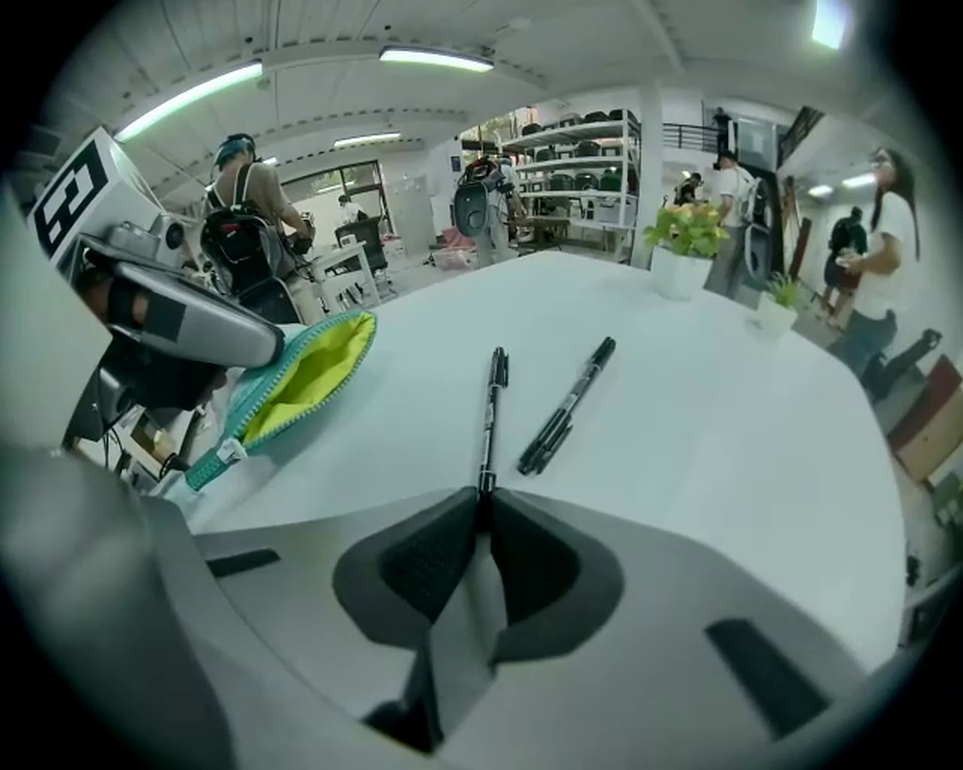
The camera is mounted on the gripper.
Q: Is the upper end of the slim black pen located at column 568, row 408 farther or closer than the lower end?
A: farther
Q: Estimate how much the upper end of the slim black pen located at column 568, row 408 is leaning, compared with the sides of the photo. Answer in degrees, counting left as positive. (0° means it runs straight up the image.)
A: -32
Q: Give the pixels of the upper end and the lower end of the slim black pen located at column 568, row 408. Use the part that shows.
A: column 610, row 337 and column 524, row 474
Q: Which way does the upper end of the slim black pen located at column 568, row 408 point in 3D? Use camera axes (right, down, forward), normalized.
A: [0.63, -0.59, 0.51]
